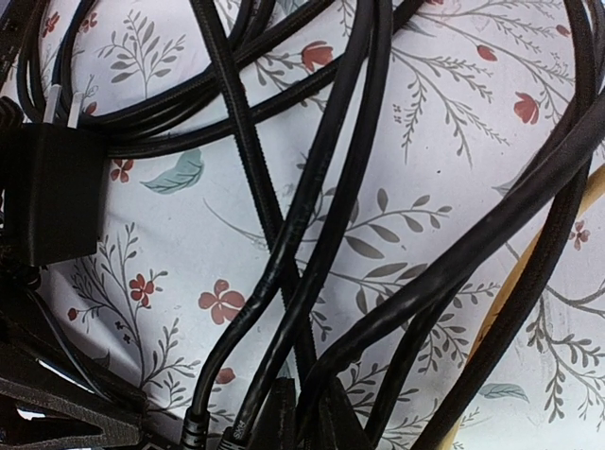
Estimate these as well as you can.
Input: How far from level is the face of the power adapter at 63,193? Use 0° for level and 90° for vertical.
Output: 84°
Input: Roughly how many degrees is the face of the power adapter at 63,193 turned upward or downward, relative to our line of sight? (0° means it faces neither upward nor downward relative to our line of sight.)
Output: down by 7°
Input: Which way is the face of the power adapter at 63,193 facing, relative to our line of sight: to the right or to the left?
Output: right
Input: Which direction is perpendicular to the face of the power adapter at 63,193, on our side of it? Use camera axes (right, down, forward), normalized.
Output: x=0.95, y=0.17, z=-0.27
